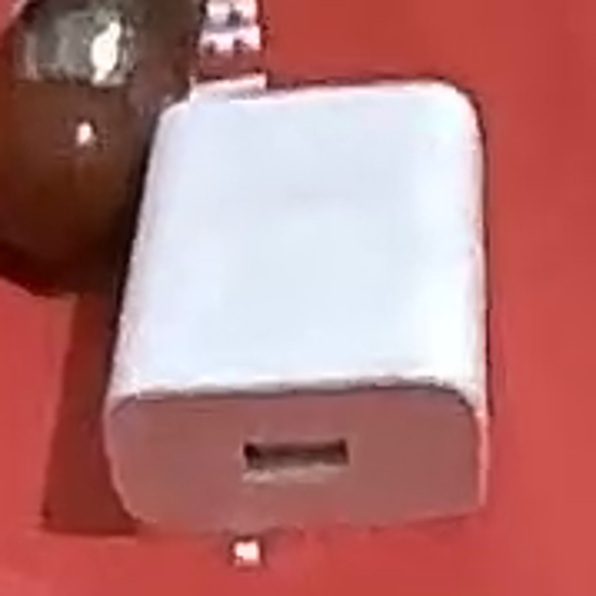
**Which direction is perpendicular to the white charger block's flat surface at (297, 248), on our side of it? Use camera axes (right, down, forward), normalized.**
(-0.11, -0.74, -0.66)

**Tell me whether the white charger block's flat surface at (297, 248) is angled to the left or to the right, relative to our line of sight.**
To the left.

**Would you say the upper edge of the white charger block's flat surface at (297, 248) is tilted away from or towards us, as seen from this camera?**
Away from us.

